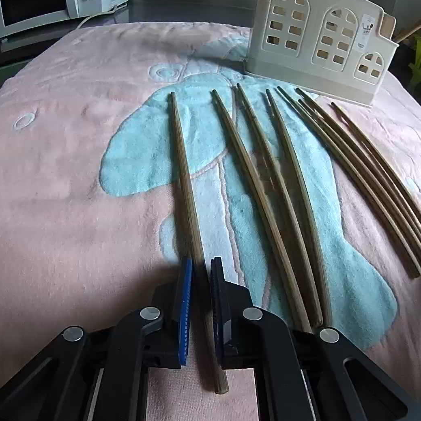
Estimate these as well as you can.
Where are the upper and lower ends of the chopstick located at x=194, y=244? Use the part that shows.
x=172, y=92 and x=220, y=394

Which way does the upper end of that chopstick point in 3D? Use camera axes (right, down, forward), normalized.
(-0.17, -0.83, 0.53)

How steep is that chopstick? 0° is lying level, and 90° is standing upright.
1 degree

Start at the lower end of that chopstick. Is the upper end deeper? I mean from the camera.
yes

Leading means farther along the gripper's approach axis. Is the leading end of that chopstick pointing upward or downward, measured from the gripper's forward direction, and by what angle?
40 degrees up

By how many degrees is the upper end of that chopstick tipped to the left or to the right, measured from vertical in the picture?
9 degrees left

